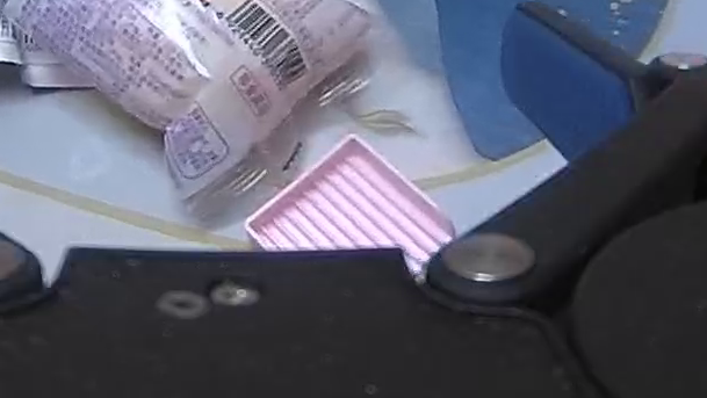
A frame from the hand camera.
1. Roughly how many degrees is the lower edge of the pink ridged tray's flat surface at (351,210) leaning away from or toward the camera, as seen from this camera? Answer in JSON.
{"direction": "toward", "degrees": 25}
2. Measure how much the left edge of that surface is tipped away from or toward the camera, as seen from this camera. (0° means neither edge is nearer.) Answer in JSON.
{"direction": "toward", "degrees": 1}
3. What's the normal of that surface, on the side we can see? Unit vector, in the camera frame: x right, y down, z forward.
x=0.01, y=-0.44, z=-0.90
